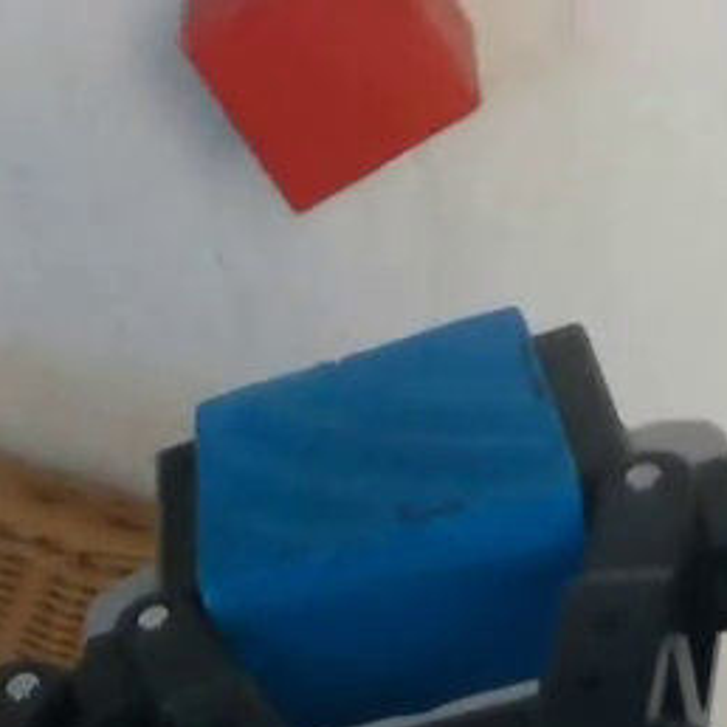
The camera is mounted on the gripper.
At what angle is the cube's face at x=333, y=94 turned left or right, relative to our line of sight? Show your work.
Normal (right, down, forward): x=0.02, y=0.56, z=-0.83
Result: 0°

